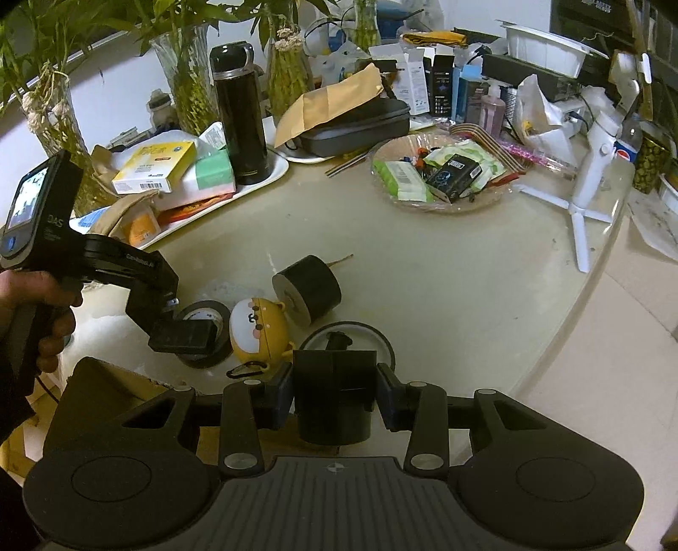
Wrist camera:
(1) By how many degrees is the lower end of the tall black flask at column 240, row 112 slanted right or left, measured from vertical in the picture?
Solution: Right by 9 degrees
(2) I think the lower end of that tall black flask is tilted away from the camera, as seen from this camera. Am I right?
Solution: Yes
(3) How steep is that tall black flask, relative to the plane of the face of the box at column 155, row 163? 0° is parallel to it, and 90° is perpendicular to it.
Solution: 80 degrees
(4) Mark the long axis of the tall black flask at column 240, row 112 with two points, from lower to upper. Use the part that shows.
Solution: column 253, row 184 and column 231, row 42
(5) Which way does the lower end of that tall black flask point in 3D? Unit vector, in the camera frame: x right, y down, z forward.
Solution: [0.01, 0.70, 0.71]
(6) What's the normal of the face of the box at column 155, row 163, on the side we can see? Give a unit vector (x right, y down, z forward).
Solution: [0.05, -0.57, -0.82]
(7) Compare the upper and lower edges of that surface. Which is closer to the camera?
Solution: Lower
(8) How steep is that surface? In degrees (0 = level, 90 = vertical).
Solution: 10 degrees
